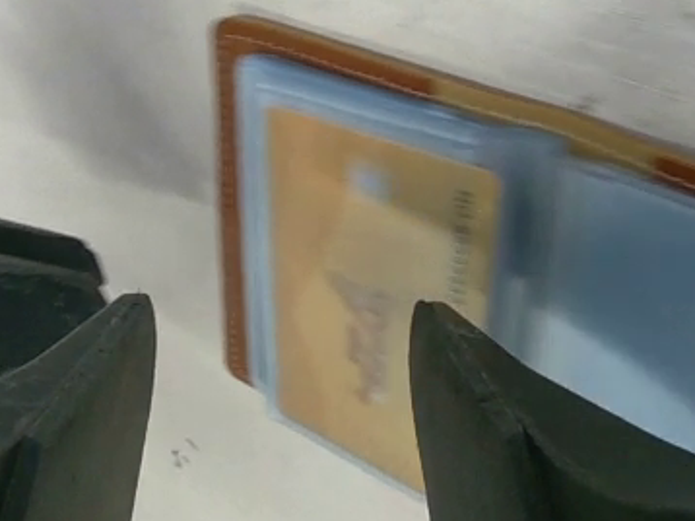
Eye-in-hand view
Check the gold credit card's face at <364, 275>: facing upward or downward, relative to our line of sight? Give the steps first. Normal (right, down, forward): (-0.60, 0.38, -0.70)
Result: downward
